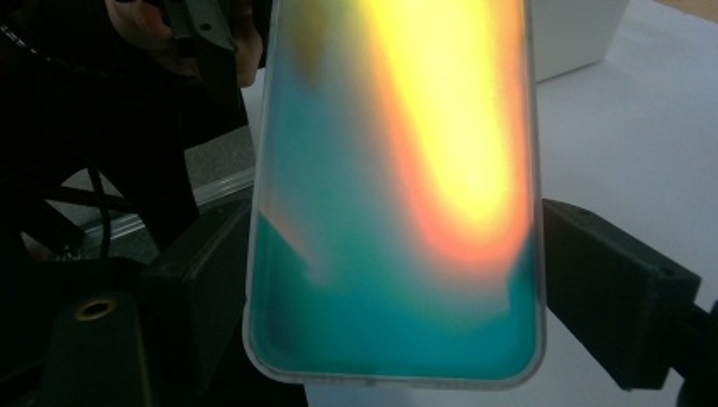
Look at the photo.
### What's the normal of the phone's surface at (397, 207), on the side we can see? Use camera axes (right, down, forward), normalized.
[-0.03, -0.17, -0.99]

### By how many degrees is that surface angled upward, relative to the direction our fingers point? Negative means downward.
28

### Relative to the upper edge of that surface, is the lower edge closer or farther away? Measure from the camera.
Closer.

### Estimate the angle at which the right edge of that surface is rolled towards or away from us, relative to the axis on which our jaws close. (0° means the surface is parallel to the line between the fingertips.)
2 deg towards.

